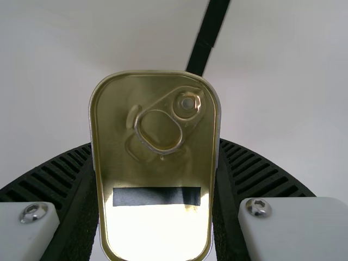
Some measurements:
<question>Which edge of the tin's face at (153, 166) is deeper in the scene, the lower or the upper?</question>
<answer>the lower edge</answer>
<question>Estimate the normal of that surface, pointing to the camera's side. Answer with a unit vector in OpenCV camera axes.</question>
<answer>[0.03, 0.15, -0.99]</answer>
